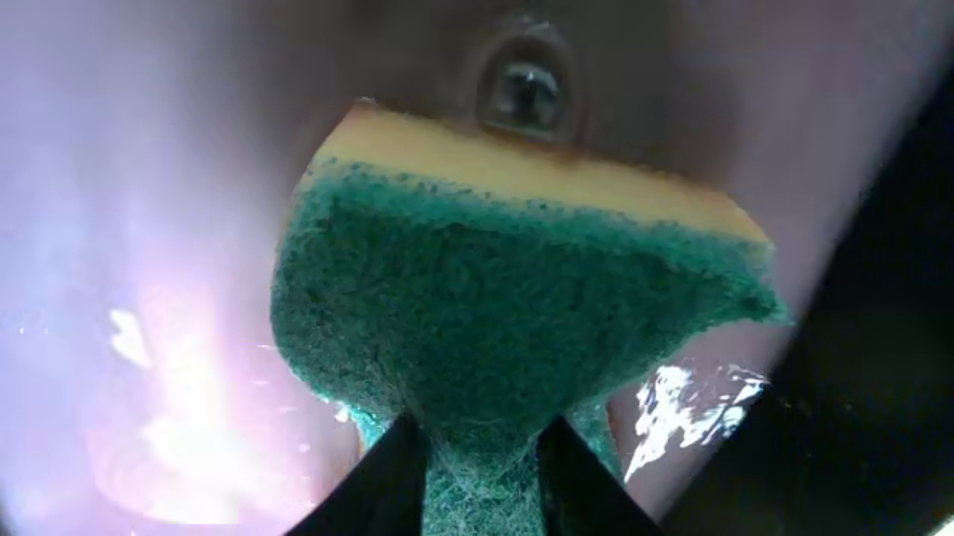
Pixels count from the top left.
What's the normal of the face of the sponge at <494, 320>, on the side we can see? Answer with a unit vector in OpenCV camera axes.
(-0.05, 0.52, -0.85)

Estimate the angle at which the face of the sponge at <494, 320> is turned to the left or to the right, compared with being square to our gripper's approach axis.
Left by 3 deg

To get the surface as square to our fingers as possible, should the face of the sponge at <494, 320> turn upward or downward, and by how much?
Turn it up by 5 deg

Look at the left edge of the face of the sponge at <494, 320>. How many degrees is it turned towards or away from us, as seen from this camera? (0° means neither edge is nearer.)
Away by 2 deg

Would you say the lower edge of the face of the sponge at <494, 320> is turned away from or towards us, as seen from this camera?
Away

